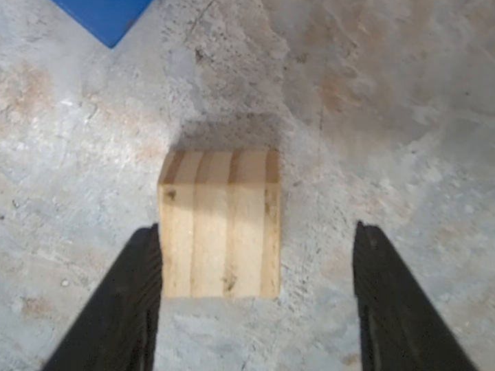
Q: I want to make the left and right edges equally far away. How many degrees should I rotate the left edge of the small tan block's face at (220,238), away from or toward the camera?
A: turn it 6° toward the camera
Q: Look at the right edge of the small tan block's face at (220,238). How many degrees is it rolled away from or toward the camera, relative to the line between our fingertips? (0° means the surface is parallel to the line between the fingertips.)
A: 1° toward
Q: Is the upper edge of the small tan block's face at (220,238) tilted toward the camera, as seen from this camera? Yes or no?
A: yes
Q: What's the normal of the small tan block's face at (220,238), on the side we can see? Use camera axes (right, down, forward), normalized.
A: [-0.03, 0.56, -0.83]
